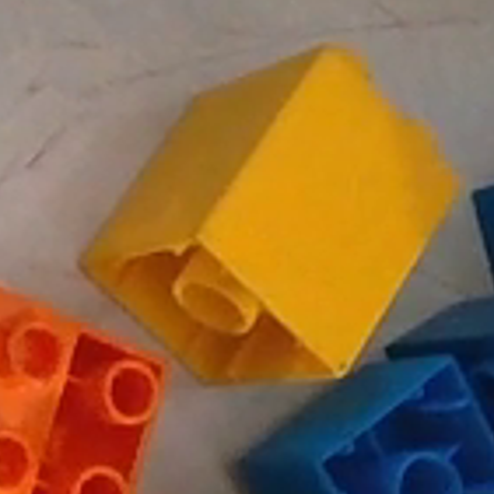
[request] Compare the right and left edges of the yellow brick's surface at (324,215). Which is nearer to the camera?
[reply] the left edge
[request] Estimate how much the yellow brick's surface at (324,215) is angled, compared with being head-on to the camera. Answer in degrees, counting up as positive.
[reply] 11
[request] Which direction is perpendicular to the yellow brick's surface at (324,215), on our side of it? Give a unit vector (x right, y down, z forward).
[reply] (0.61, -0.13, -0.79)
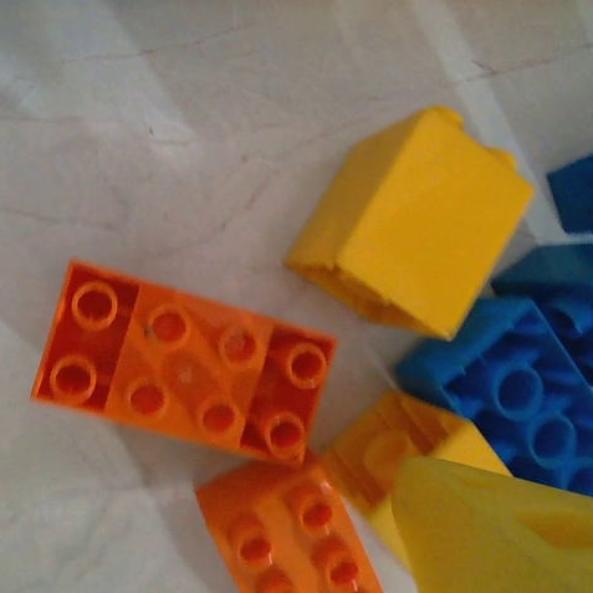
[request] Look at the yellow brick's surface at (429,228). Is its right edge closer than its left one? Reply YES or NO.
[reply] NO
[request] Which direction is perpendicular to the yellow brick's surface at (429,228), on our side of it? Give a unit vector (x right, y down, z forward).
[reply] (0.35, 0.06, -0.93)
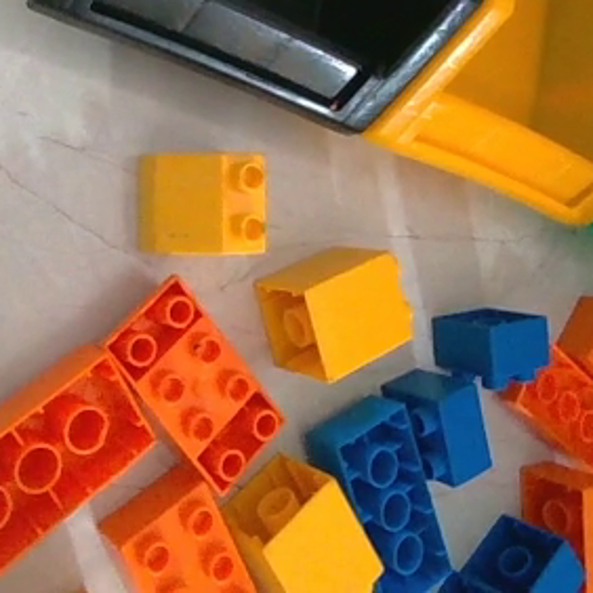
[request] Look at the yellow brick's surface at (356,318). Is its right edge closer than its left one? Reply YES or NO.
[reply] NO
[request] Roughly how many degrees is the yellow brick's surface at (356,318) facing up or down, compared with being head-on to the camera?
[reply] 7° down
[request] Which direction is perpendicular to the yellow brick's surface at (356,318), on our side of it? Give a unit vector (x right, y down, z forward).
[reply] (0.57, 0.08, -0.82)
